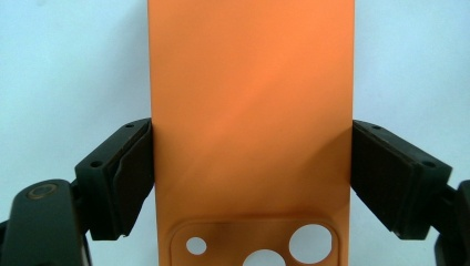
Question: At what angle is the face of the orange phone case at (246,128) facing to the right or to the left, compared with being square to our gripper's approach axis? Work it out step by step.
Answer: Normal (right, down, forward): (0.00, 0.08, -1.00)
Fingers: (0.00, -0.30, 0.95)
Result: 0°

